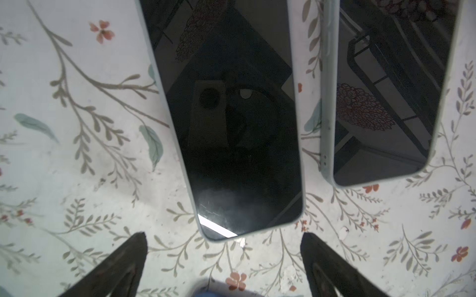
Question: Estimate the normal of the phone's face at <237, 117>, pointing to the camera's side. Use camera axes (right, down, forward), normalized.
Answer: (0.16, 0.26, -0.95)

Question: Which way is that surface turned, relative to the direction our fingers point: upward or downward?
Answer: Upward.

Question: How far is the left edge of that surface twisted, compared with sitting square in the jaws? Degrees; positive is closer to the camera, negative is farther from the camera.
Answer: 4

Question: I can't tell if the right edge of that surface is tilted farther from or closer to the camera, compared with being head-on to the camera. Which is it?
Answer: Farther from the camera.

